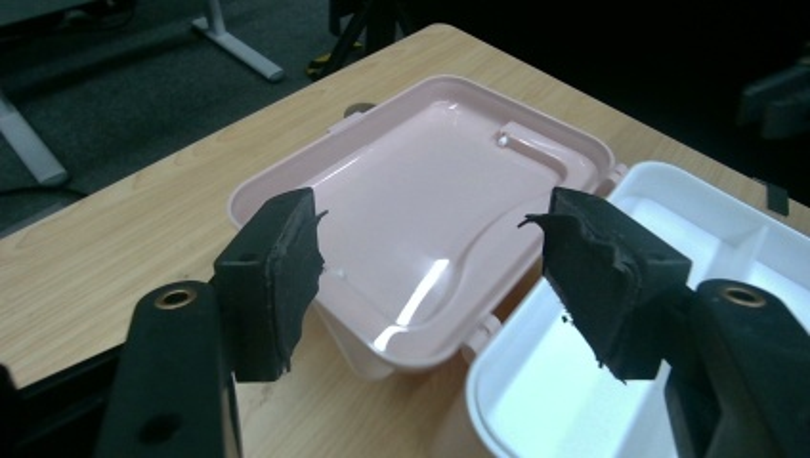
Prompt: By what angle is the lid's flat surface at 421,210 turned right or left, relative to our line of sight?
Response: 2° right

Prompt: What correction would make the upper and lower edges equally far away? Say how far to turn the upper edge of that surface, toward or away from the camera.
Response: turn it 41° toward the camera

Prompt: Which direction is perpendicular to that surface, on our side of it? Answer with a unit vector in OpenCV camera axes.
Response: (0.00, -0.62, -0.79)

